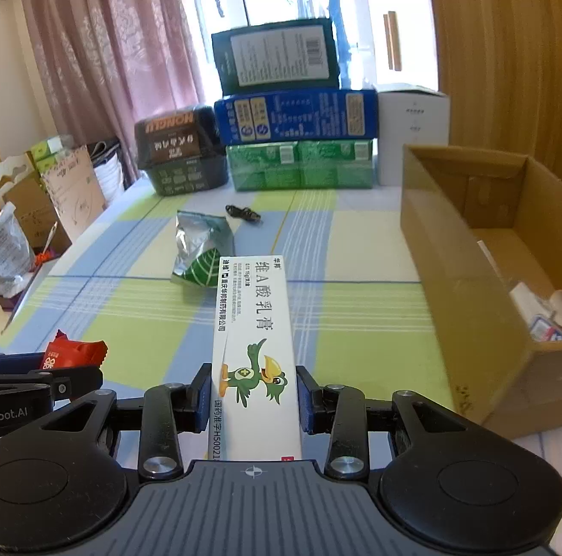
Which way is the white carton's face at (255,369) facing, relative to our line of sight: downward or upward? up
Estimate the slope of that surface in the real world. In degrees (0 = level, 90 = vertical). 10°
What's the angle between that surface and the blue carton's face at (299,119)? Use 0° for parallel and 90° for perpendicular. 84°
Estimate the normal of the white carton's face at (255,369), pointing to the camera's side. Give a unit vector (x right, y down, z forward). [0.02, -0.69, -0.72]
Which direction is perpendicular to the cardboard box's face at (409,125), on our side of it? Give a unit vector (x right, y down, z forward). [-0.13, 0.64, -0.75]
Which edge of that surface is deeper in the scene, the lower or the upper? lower
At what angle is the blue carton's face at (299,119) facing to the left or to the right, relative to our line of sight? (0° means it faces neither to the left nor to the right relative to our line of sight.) left by 7°
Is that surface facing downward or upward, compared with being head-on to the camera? down
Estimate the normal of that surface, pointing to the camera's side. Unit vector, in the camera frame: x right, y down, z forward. [-0.17, 0.64, -0.75]
